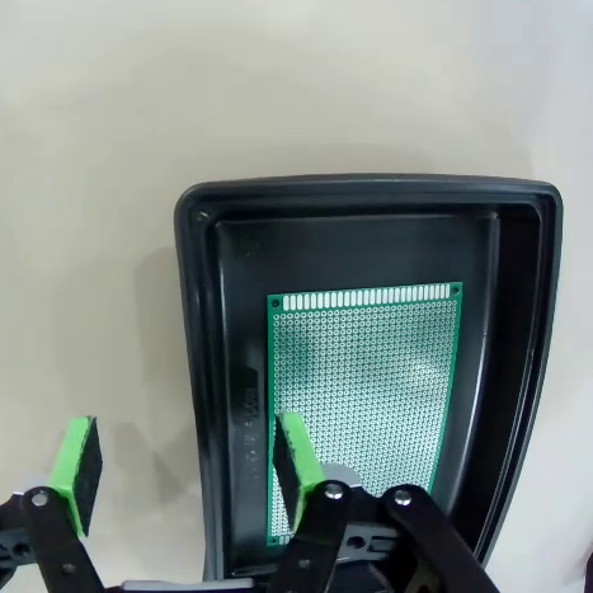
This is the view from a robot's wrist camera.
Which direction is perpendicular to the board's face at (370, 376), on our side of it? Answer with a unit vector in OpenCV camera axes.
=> (0.23, 0.26, -0.94)
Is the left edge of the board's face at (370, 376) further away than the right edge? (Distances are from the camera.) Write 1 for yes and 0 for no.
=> 0
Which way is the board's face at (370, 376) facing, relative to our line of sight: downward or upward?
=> Down.
